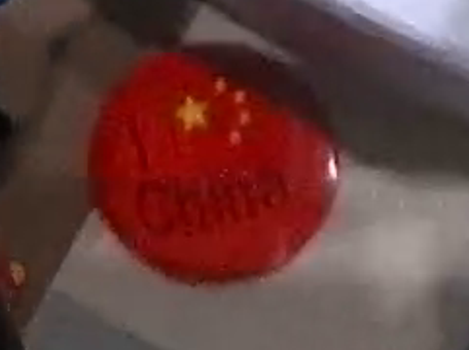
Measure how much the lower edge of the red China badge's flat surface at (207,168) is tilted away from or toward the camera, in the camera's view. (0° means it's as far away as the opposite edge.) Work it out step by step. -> Normal (right, down, forward): [-0.42, -0.09, -0.90]
Result: 6° toward.
